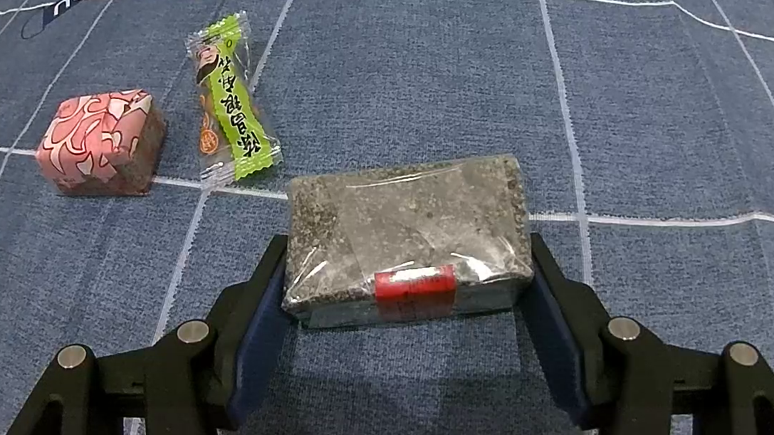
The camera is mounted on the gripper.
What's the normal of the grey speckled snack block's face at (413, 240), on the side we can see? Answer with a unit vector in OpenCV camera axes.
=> [-0.09, -0.43, -0.90]
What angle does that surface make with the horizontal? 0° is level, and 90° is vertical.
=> 2 degrees.
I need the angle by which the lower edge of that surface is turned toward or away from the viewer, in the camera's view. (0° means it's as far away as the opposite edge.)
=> 23 degrees toward the viewer.
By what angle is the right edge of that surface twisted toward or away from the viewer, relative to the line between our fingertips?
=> 3 degrees toward the viewer.
